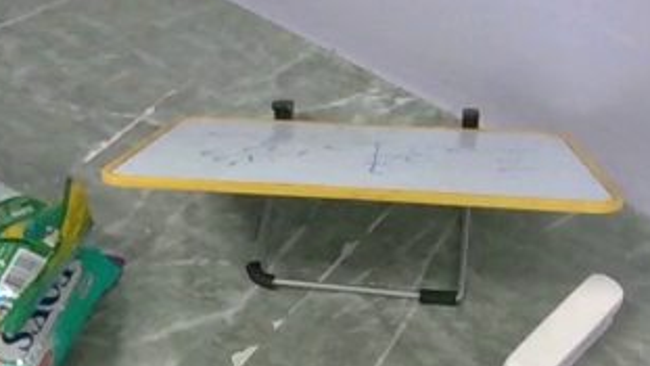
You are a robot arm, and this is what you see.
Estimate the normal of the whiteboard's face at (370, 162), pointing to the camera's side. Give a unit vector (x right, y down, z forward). x=0.04, y=-0.97, z=-0.23
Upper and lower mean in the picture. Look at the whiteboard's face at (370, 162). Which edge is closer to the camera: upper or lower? lower
